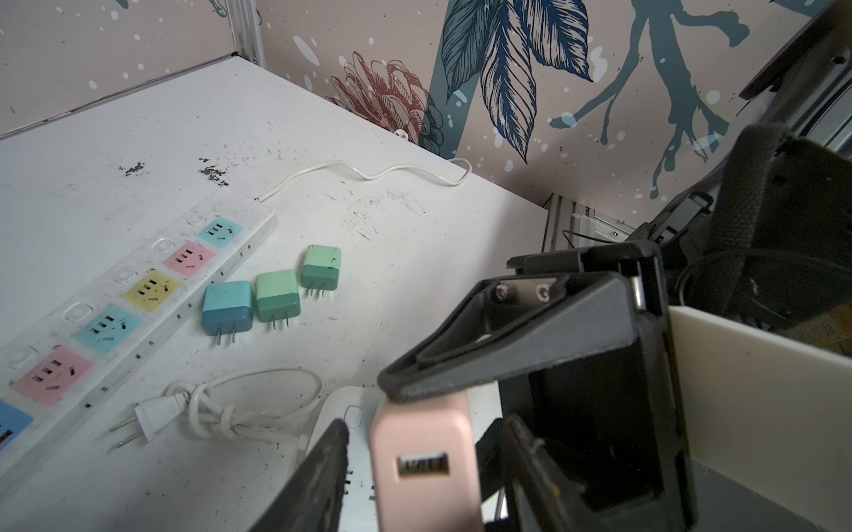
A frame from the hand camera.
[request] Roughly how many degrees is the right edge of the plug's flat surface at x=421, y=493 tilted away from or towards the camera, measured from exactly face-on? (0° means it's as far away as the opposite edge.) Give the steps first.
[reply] Normal (right, down, forward): [-0.09, -0.03, -1.00]
Result: 7 degrees towards
